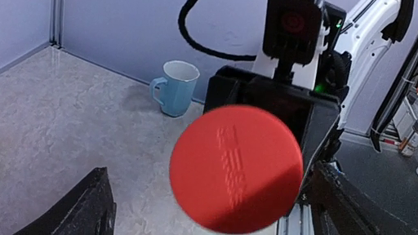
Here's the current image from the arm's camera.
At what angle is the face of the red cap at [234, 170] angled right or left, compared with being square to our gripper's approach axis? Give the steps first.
Normal (right, down, forward): (-0.10, -0.01, -1.00)
Fingers: (-0.01, -0.66, 0.75)
Result: 7° left.
